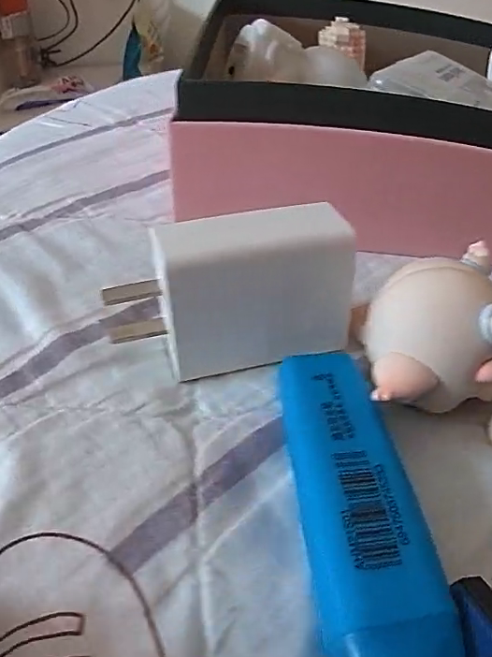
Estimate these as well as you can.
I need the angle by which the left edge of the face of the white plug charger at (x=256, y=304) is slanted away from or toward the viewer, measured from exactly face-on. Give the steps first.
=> Normal (right, down, forward): (0.28, 0.51, -0.81)
Result: toward the viewer by 20 degrees
